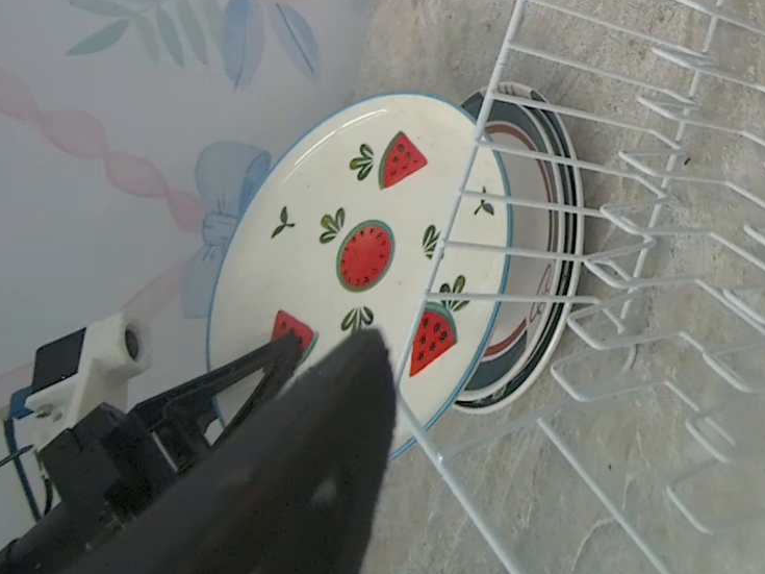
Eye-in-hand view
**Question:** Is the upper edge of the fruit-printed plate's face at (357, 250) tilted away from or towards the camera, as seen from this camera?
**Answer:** away

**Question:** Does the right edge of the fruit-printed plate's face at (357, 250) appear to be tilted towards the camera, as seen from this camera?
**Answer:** yes

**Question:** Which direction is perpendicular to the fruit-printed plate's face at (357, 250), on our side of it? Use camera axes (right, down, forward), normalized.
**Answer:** [-0.61, -0.12, -0.79]

